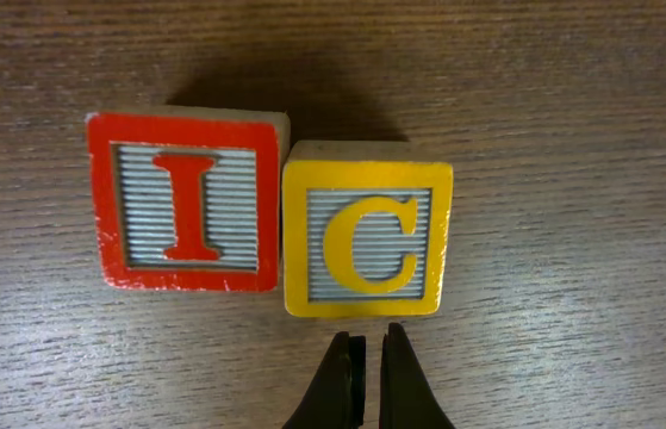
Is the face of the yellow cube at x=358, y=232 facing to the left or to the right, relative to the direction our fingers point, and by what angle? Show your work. Normal (right, down, forward): [0.02, 0.32, -0.95]
Fingers: [0.07, -0.44, 0.90]
Result: Right by 5°
